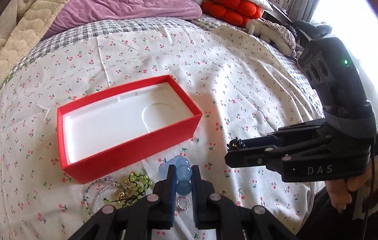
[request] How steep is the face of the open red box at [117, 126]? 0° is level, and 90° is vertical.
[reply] 4°
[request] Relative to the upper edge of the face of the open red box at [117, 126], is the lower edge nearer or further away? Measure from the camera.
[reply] Nearer
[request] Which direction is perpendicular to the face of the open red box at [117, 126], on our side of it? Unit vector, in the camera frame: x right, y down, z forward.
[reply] [0.31, -0.59, -0.75]
